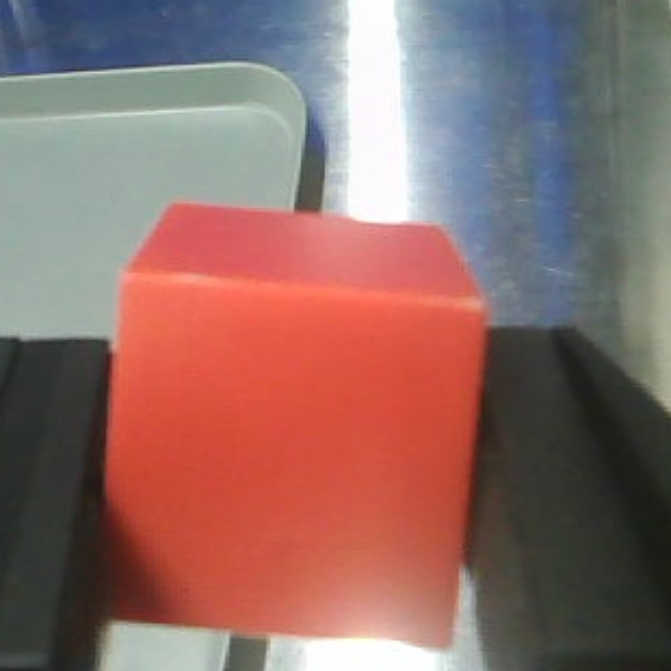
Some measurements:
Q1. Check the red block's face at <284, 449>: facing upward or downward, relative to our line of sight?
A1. Downward

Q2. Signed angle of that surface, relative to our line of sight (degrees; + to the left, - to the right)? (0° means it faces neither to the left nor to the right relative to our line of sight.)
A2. -1

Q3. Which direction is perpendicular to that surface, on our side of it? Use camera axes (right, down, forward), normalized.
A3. [0.06, 0.33, -0.94]

